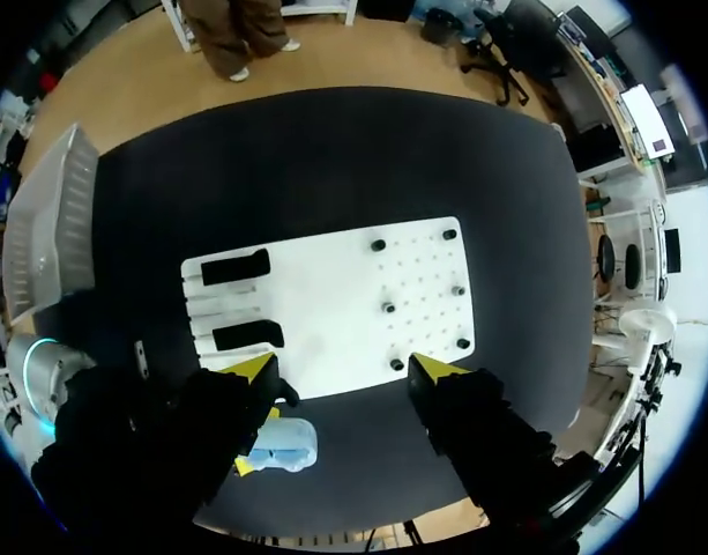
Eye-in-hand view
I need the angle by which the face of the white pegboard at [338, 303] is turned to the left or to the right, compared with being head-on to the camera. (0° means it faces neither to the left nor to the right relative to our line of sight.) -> right by 6°
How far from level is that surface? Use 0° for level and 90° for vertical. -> 0°
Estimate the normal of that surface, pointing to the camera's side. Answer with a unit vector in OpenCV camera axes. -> [0.16, 0.00, -0.99]
